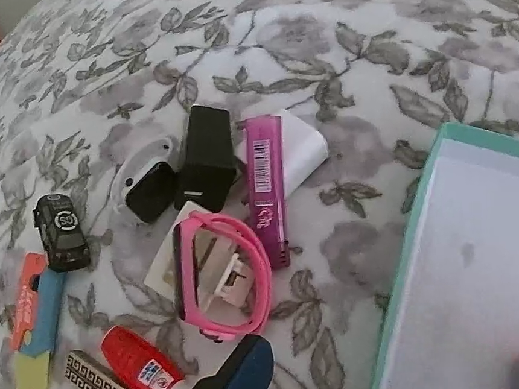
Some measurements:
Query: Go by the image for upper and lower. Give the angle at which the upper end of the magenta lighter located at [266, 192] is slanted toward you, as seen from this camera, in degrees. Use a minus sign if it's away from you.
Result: 6
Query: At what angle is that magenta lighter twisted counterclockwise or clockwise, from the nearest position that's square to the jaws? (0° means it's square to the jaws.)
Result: counterclockwise by 3°
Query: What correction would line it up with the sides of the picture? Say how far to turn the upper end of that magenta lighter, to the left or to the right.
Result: turn it to the right by 6°
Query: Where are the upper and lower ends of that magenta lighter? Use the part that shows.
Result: [260, 115] and [276, 269]
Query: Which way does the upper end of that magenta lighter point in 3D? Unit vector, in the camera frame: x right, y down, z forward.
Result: [-0.12, -0.99, -0.10]
